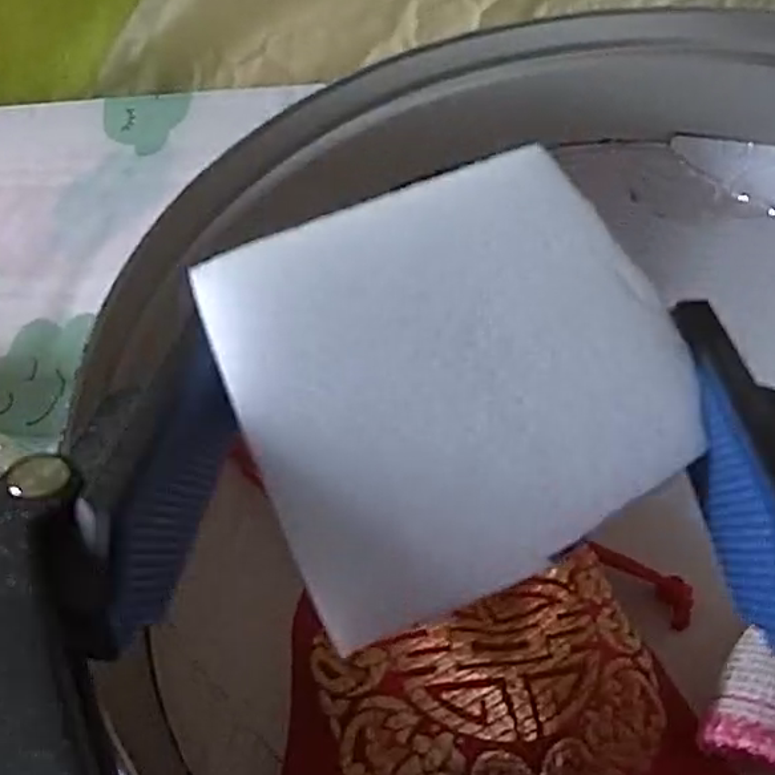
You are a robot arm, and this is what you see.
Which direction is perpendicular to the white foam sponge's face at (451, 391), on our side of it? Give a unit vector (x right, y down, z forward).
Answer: x=0.06, y=-0.30, z=-0.95
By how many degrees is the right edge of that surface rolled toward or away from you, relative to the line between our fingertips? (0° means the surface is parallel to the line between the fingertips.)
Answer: away by 7 deg
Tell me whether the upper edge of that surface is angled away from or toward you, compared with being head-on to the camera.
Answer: away
